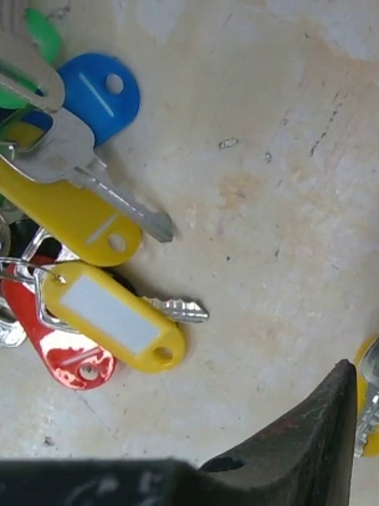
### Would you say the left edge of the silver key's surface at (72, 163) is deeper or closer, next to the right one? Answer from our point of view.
closer

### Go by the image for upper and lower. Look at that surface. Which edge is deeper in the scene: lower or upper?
the upper edge

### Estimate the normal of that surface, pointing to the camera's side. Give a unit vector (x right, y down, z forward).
x=0.38, y=-0.29, z=-0.88

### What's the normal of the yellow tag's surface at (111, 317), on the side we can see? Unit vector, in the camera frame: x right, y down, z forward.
x=-0.21, y=0.29, z=-0.93

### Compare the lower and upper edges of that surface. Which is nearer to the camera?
the upper edge

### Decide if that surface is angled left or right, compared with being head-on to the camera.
left

